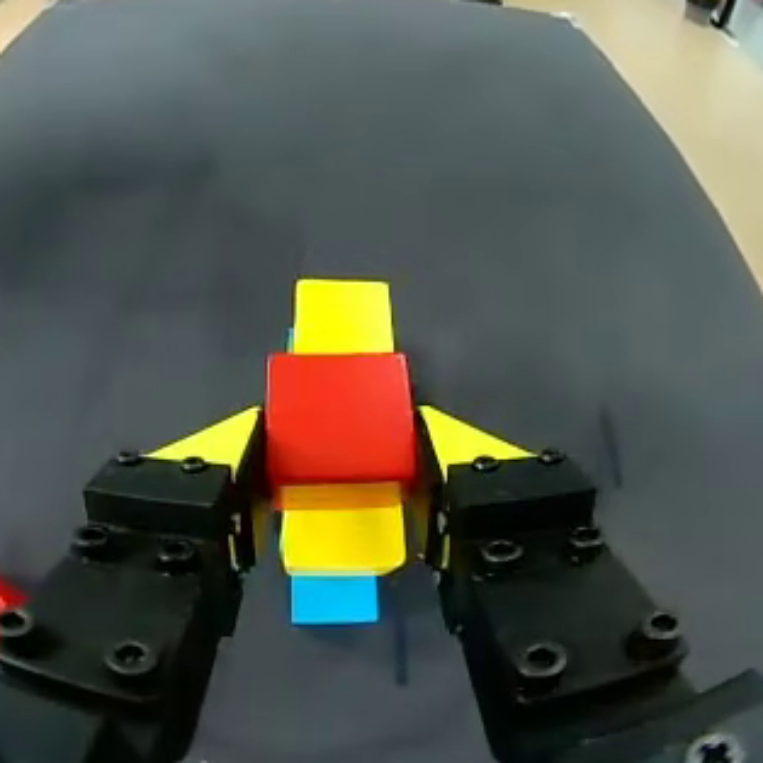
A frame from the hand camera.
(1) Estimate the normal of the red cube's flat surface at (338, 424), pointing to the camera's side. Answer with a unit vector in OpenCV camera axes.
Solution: (0.02, -0.48, -0.88)
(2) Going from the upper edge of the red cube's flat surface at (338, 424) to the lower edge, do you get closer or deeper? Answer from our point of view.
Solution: Closer
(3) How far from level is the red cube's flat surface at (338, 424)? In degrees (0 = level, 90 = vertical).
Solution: 7°
